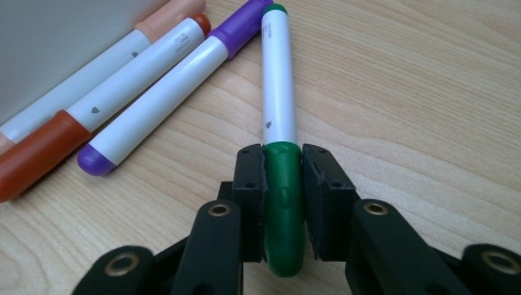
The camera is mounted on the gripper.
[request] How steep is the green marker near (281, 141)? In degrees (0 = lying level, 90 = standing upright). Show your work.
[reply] Ends: upper (275, 4); lower (287, 275)
Axis, lower to upper (right, down, forward): [0.00, -0.89, 0.45]
Up: [-0.03, -0.45, -0.89]
Result: 0 degrees
